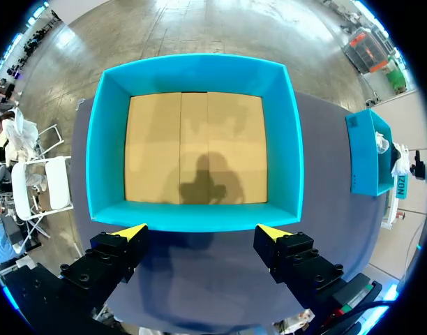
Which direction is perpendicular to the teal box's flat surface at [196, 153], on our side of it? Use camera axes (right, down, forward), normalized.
x=0.09, y=-0.02, z=-1.00
